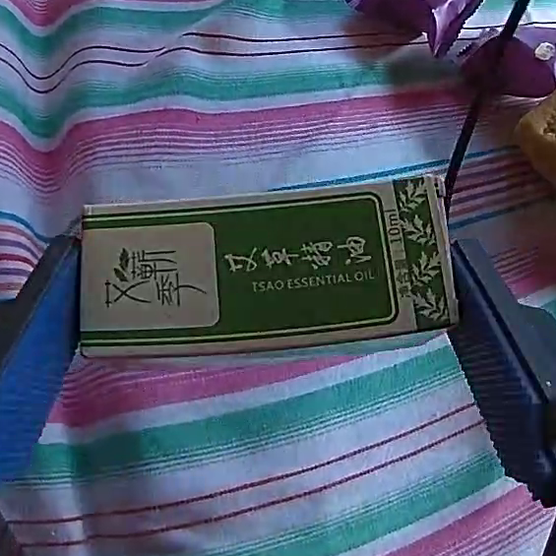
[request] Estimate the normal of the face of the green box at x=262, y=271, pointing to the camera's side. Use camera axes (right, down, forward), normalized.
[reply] (-0.02, -0.22, -0.98)
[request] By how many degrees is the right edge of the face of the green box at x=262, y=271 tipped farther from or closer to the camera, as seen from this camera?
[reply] 3° closer to the camera
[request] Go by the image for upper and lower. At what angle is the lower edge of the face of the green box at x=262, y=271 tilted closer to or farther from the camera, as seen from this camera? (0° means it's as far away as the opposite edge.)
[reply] 13° closer to the camera
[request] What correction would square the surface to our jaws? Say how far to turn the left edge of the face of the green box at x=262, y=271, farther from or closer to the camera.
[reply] Turn it 3° closer to the camera
